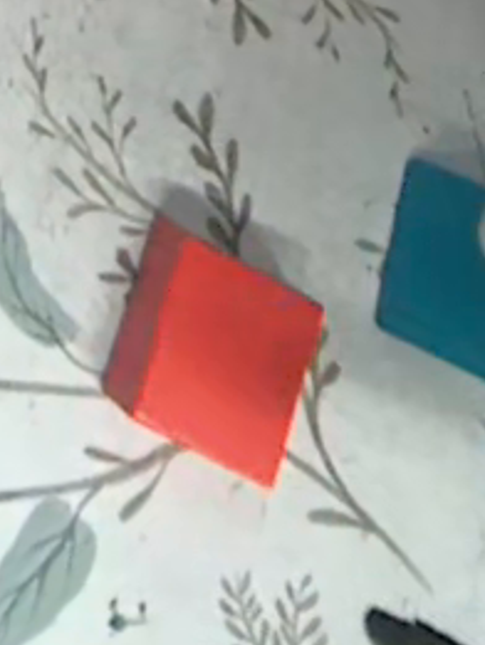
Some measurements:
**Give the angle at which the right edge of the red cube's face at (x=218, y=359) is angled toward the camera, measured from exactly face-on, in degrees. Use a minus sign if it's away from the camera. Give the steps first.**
Normal (right, down, forward): [0.42, 0.19, -0.89]
Result: -24

